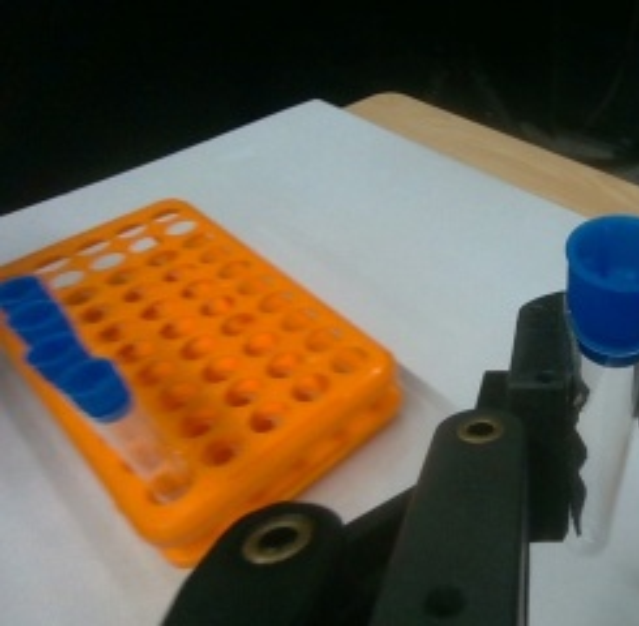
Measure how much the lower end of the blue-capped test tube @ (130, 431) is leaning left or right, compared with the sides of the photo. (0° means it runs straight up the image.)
38 degrees right
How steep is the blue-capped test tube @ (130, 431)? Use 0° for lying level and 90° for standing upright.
84 degrees
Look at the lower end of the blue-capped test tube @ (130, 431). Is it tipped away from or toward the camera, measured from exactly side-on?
away
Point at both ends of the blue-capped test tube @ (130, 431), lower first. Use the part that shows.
(181, 495) and (77, 364)
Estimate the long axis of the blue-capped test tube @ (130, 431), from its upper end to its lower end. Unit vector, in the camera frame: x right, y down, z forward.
x=0.17, y=0.69, z=0.70
